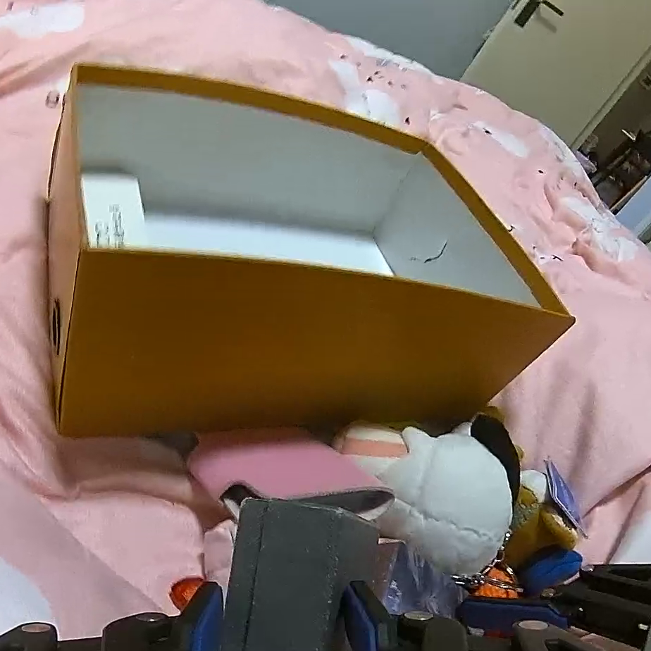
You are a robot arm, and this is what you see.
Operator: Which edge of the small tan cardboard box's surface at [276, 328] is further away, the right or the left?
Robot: Right.
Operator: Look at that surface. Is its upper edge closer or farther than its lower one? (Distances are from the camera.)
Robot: Closer.
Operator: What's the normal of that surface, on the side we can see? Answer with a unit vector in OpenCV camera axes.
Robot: x=0.33, y=0.73, z=-0.60
